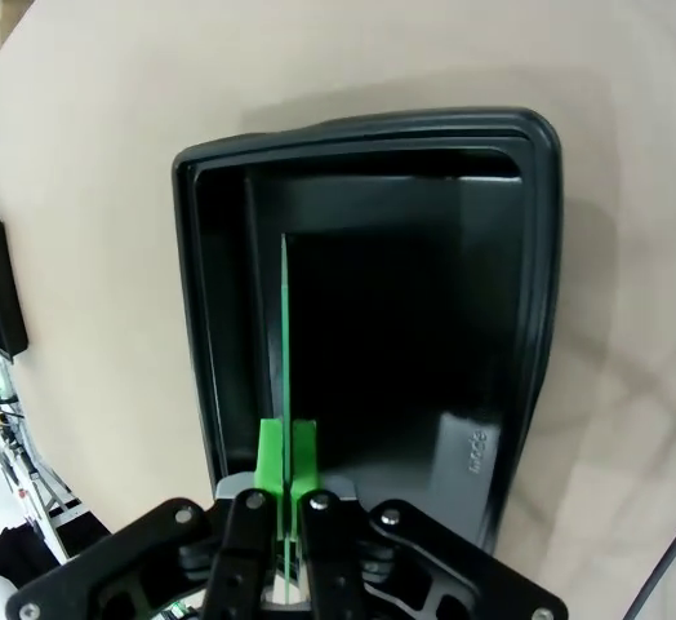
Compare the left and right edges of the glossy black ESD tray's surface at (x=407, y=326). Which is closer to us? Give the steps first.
Normal (right, down, forward): [-0.57, 0.26, -0.78]
Result: the right edge
